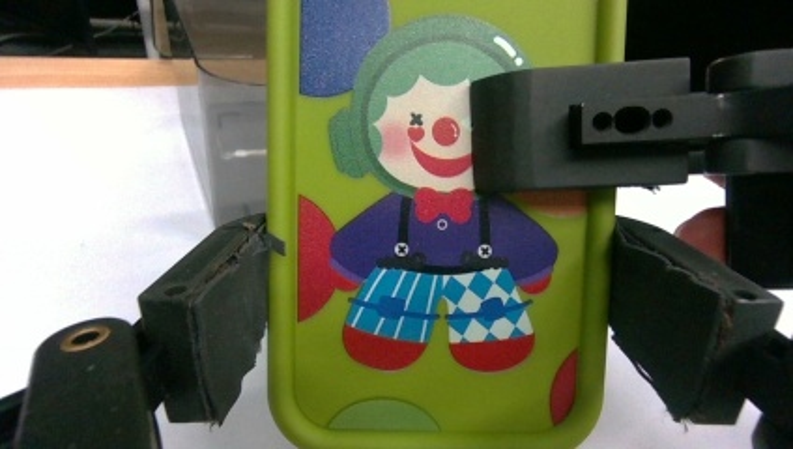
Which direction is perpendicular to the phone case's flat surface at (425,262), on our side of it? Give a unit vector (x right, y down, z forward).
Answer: [-0.03, 0.06, -1.00]
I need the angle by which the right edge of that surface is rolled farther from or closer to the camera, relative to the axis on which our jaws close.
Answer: Closer to the camera by 1°
